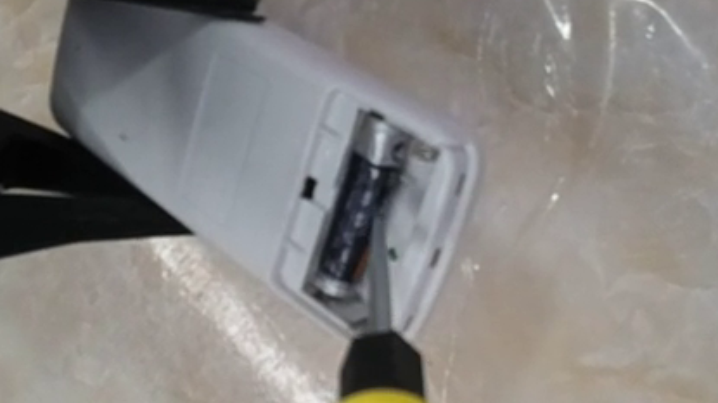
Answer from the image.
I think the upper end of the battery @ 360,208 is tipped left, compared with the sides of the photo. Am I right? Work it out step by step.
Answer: Ends: upper 391,119; lower 329,297
Result: no
